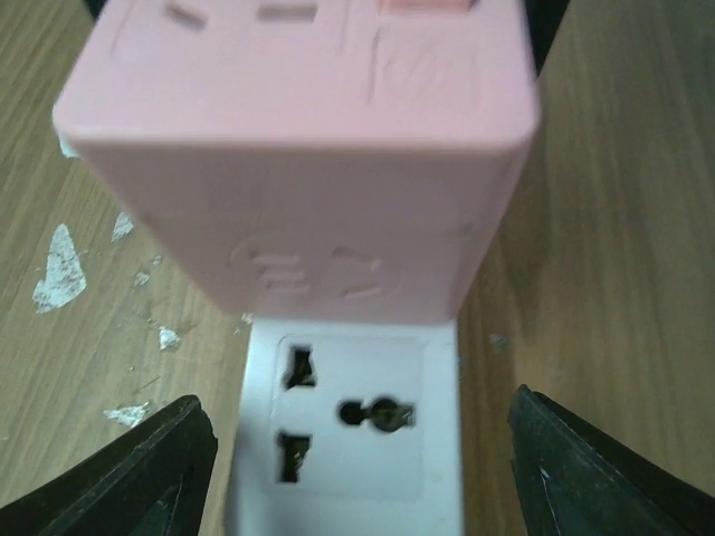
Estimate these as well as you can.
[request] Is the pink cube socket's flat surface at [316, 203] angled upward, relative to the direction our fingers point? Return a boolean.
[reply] false
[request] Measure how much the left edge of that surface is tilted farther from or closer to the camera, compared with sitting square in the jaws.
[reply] 4° farther from the camera
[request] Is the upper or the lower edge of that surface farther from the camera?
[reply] the lower edge
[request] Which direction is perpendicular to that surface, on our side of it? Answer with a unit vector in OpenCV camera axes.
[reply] [-0.06, 0.89, -0.45]
